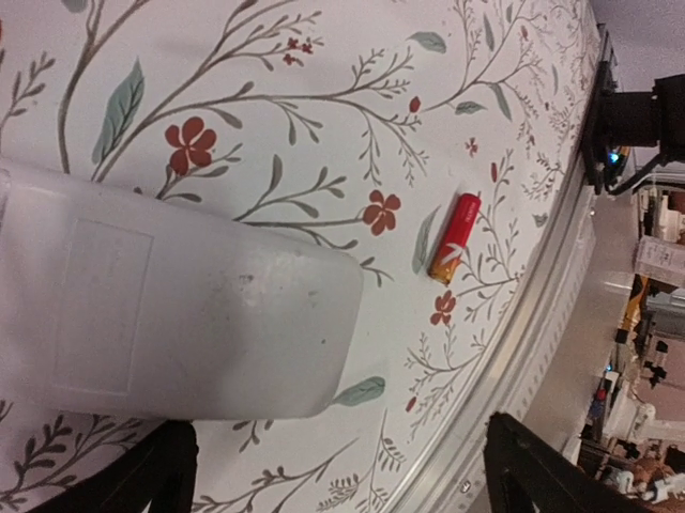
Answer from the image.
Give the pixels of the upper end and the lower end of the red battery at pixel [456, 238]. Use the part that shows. [473, 195] and [437, 281]
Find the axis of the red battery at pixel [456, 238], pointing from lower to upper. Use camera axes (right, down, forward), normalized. [0.46, -0.87, 0.16]
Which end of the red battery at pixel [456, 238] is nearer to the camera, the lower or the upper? lower
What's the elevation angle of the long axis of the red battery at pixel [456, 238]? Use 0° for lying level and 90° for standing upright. 2°
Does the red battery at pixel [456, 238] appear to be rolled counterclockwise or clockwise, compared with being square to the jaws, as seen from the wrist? CW
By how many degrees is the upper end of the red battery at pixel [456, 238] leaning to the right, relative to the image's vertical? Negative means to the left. 23
